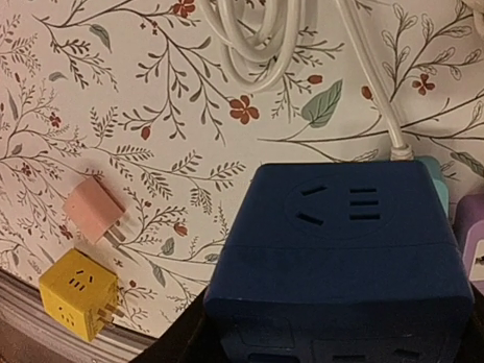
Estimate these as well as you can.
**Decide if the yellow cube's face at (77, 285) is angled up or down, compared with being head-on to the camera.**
Up.

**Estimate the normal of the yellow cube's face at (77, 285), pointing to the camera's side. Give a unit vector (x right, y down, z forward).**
x=0.26, y=-0.79, z=-0.56

